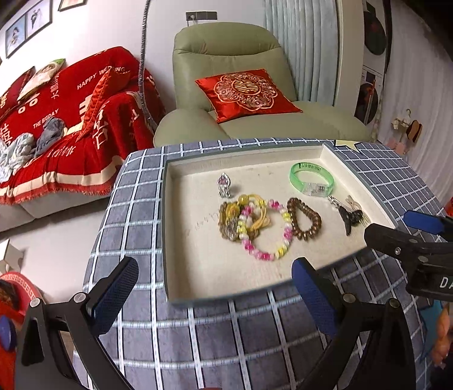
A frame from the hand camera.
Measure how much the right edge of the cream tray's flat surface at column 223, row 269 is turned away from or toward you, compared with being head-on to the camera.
Toward me by 1°

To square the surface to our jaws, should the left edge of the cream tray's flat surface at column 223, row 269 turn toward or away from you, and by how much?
Turn it toward me by 4°

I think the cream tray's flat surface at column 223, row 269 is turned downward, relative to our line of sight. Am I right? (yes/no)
No

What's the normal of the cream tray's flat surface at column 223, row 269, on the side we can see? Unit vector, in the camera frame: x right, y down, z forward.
[-0.02, -0.72, -0.69]

